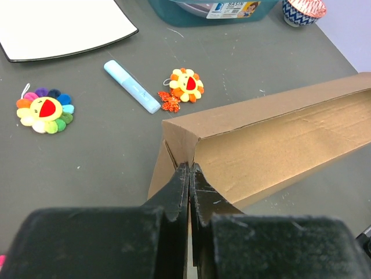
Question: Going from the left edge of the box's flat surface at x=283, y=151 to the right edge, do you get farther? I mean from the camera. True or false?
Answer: true

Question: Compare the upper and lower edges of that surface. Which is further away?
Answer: the upper edge

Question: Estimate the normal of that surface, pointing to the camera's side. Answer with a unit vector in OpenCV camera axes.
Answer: (0.17, -0.52, -0.84)

